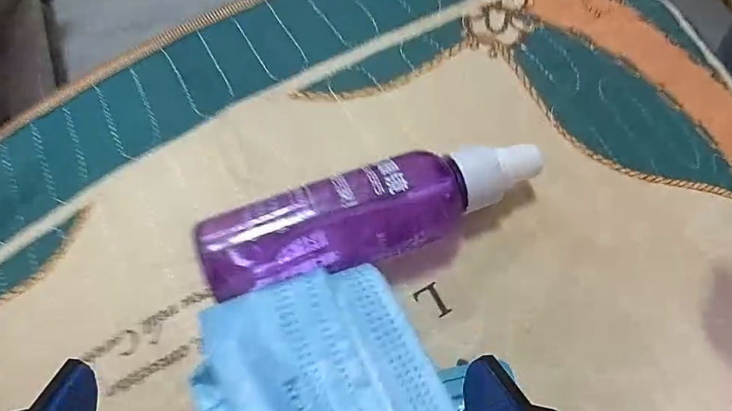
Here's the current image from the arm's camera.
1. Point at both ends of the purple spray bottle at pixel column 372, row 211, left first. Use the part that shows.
column 201, row 266 and column 541, row 155
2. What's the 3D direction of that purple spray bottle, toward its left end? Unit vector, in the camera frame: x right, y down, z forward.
x=-0.92, y=0.30, z=-0.27
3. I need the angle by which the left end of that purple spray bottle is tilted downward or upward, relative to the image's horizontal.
18 deg down
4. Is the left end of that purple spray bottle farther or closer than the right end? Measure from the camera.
closer
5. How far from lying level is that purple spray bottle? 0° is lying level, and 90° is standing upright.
5 deg
